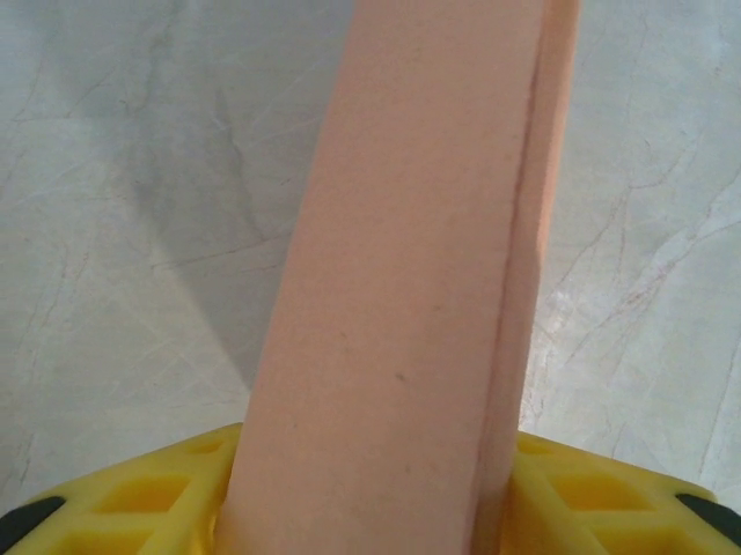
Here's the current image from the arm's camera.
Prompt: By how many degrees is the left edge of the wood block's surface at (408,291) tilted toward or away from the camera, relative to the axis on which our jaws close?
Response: 6° away from the camera.

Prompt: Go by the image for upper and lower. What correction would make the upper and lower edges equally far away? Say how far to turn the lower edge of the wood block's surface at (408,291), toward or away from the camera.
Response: Turn it 6° away from the camera.

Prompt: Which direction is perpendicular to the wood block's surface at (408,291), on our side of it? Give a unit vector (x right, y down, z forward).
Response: (-0.09, -0.14, -0.99)

